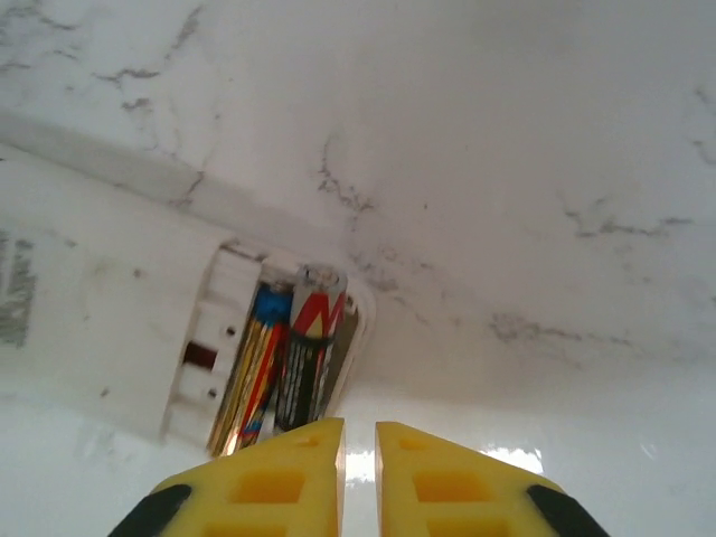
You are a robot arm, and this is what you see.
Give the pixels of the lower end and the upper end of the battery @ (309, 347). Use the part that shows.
(290, 434) and (327, 265)

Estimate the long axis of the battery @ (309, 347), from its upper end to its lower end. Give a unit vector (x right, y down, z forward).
(-0.22, 0.95, 0.21)

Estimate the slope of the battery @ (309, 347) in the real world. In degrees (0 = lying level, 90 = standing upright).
1 deg.

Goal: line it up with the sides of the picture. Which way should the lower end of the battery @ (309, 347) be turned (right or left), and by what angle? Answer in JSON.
{"turn": "right", "degrees": 12}

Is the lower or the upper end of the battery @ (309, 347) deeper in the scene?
The lower end.

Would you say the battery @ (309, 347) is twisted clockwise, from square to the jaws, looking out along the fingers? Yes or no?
Yes.

